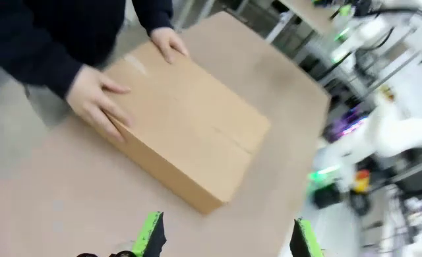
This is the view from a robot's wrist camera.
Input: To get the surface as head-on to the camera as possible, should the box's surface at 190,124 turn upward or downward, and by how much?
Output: turn it 33 degrees down
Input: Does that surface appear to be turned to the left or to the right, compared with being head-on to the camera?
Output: right
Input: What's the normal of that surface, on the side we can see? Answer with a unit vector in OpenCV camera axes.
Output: [0.36, -0.50, -0.79]
